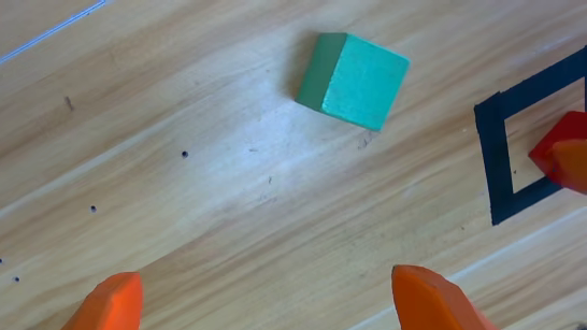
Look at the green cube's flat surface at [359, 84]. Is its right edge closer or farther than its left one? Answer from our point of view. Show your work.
Normal (right, down, forward): x=0.32, y=0.25, z=-0.91
Result: farther
